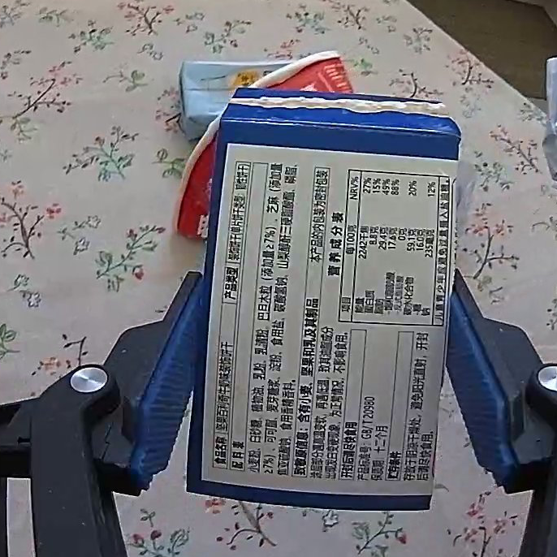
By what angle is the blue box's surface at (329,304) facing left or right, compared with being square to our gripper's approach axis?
0°
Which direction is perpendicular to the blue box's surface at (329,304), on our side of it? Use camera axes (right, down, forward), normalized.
(-0.07, -0.03, -1.00)
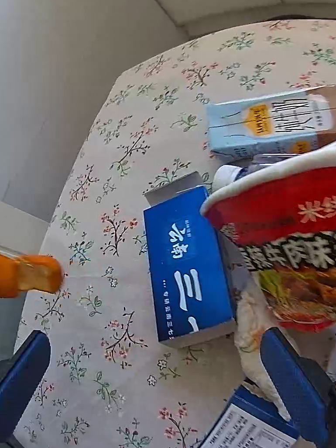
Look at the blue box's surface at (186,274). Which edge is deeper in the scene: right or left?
the left edge
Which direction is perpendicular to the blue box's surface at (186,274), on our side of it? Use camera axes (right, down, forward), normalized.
(-0.49, -0.39, -0.78)
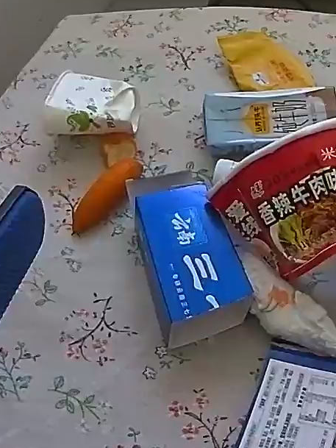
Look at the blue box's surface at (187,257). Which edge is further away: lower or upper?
the upper edge
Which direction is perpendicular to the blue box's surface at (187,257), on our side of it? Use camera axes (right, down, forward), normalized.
(-0.08, -0.56, -0.82)
